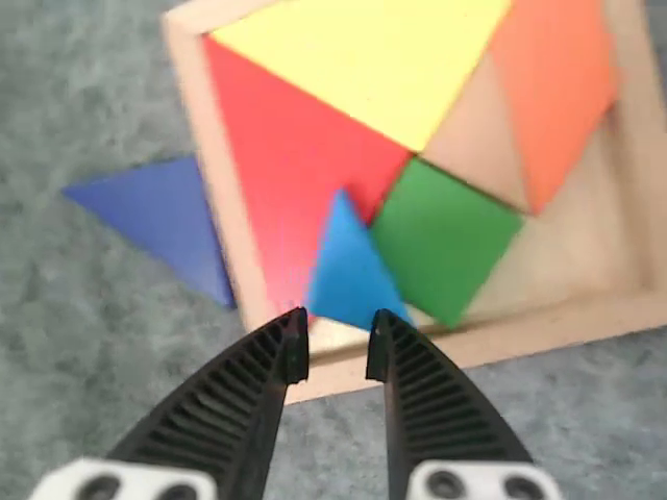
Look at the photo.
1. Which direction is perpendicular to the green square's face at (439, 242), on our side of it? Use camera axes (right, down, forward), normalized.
[-0.19, 0.15, -0.97]
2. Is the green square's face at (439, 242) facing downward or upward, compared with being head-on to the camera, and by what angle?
8 degrees downward
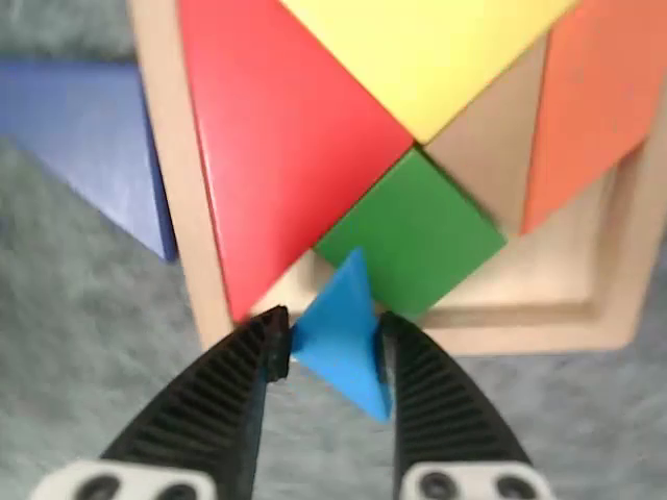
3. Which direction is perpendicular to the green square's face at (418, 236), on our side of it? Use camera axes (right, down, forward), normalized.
[-0.04, 0.46, -0.89]
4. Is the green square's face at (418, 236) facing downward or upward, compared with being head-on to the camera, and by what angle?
26 degrees downward
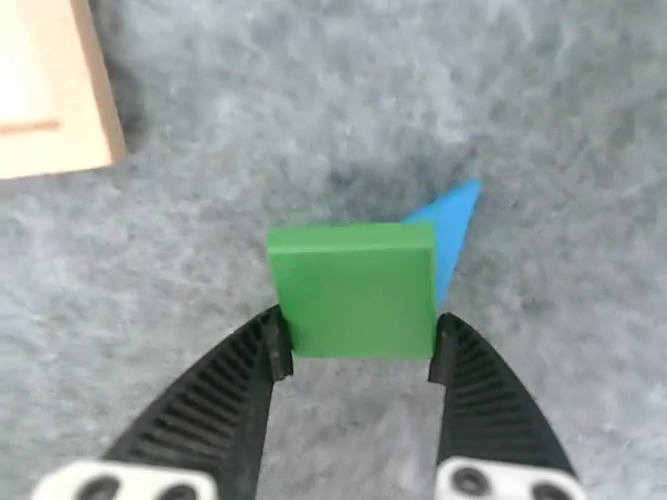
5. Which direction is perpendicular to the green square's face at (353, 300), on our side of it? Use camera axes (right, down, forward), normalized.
[-0.11, 0.59, -0.80]
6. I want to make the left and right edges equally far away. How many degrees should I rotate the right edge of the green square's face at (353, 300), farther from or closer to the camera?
turn it 6 degrees farther from the camera
